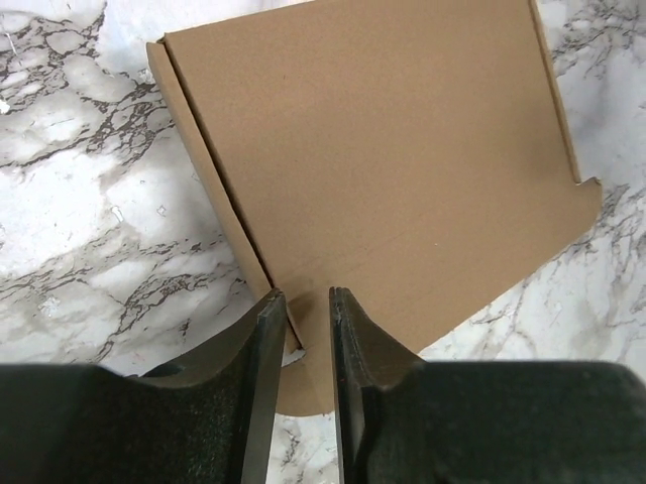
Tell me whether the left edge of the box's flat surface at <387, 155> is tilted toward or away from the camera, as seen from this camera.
Toward the camera.
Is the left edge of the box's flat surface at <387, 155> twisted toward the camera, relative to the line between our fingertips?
Yes.
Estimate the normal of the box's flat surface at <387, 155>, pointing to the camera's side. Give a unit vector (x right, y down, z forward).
x=0.39, y=0.00, z=-0.92
